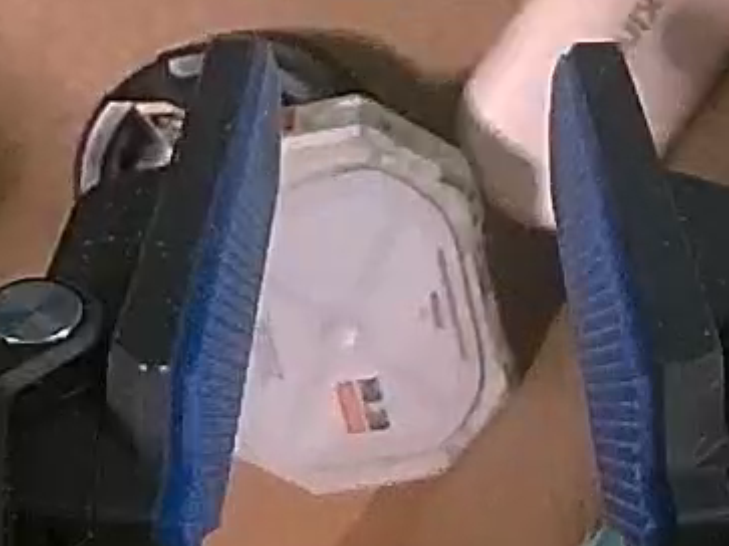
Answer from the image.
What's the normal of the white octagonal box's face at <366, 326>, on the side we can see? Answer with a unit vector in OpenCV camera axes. (0.00, 0.40, -0.92)
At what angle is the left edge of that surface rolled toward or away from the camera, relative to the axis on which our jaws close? 2 degrees toward
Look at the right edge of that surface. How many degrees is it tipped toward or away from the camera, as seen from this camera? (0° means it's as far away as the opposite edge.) 0 degrees
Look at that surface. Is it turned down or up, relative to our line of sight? down
